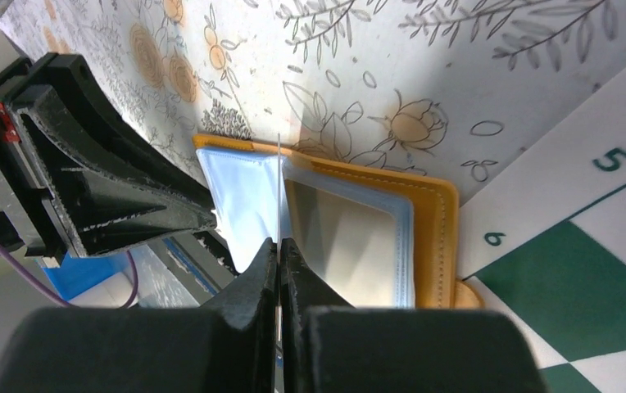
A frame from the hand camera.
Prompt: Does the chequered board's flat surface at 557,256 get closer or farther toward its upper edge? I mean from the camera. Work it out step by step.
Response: Normal (right, down, forward): [-0.66, 0.44, -0.61]
Result: closer

